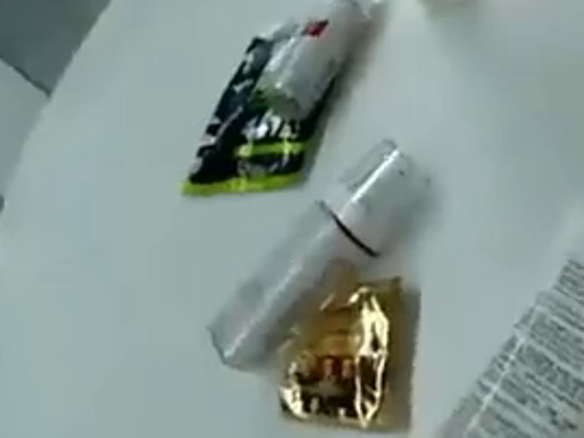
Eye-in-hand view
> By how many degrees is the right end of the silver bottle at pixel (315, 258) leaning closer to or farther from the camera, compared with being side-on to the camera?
5 degrees closer
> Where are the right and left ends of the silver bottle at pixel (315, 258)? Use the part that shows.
(419, 165) and (217, 356)
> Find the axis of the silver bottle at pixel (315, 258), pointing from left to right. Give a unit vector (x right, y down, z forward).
[0.74, -0.67, -0.06]
